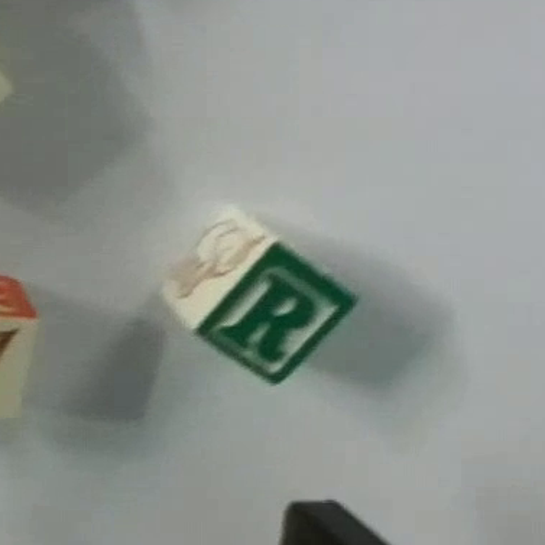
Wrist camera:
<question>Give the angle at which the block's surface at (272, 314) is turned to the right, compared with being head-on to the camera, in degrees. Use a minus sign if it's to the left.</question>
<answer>24</answer>
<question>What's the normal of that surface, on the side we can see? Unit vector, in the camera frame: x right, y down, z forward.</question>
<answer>x=0.38, y=0.35, z=-0.85</answer>
